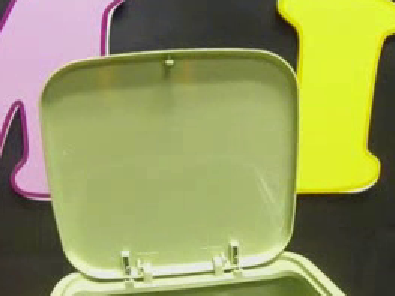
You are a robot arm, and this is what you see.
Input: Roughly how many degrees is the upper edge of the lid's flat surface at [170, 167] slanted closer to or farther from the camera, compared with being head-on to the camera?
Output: closer by 13°
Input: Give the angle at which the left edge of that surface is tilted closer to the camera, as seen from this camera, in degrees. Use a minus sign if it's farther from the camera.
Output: 4
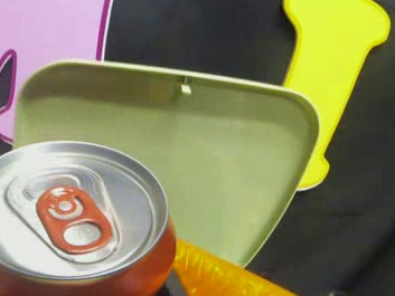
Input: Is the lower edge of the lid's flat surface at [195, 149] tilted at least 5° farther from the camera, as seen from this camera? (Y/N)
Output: Y
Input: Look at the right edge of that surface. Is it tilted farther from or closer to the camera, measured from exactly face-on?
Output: farther
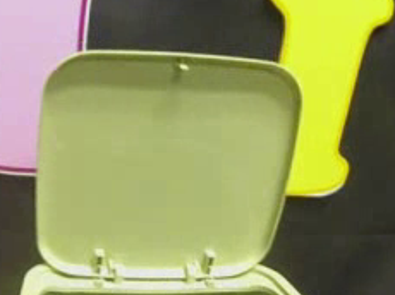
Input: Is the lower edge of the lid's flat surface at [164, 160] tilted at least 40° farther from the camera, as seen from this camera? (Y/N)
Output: N
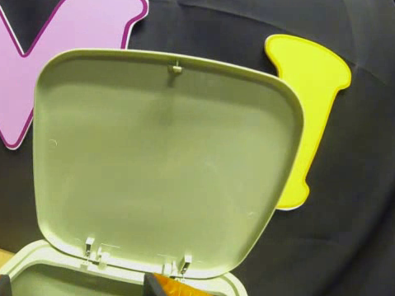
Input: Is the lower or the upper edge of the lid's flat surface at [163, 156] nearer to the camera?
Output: upper
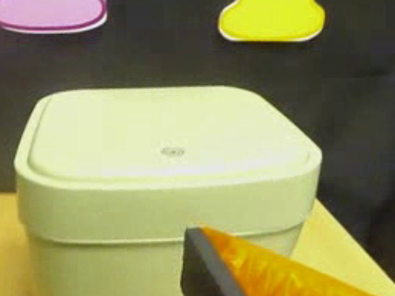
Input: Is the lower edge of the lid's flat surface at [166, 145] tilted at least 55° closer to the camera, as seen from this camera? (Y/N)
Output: Y
